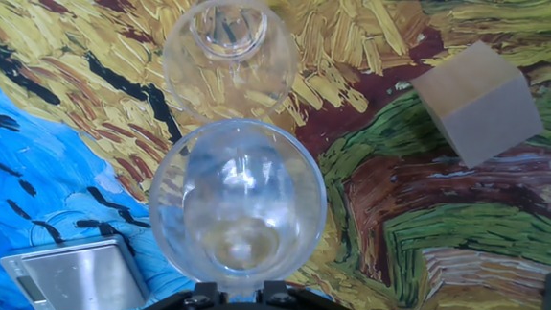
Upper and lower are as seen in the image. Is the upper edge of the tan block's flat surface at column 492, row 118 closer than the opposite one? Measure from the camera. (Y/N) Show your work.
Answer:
Normal (right, down, forward): [0.11, 0.57, -0.82]
Result: Y
